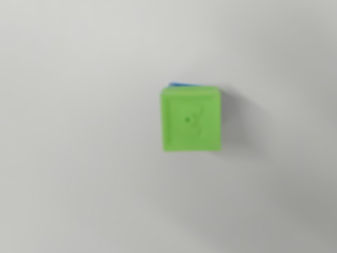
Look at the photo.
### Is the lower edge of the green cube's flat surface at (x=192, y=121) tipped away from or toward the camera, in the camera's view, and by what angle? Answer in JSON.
{"direction": "away", "degrees": 9}

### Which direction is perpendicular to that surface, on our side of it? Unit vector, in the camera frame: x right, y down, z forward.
[-0.01, 0.16, -0.99]

